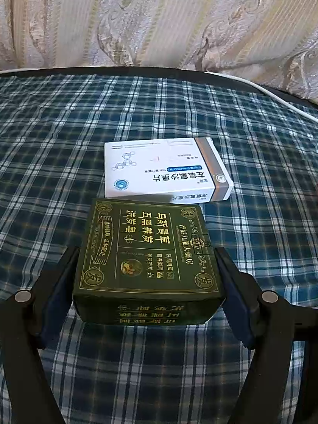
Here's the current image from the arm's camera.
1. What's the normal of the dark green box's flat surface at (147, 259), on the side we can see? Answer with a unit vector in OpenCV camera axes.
(0.12, -0.73, -0.67)
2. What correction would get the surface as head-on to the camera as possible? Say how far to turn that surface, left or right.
Turn it left by 6 degrees
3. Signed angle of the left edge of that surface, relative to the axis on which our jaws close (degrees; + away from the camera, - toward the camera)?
-4
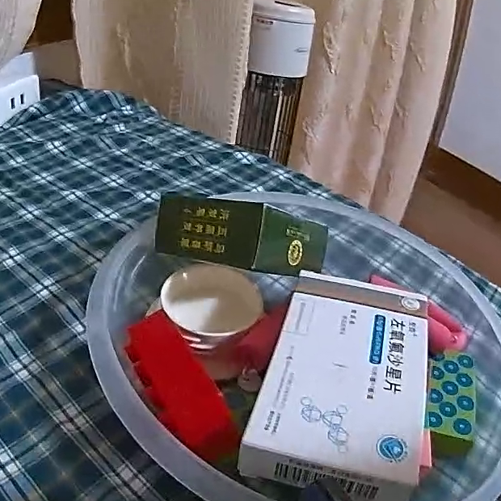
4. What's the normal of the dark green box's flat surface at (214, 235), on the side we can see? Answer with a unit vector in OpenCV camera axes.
(-0.51, 0.04, -0.86)
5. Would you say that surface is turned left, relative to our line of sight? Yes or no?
Yes
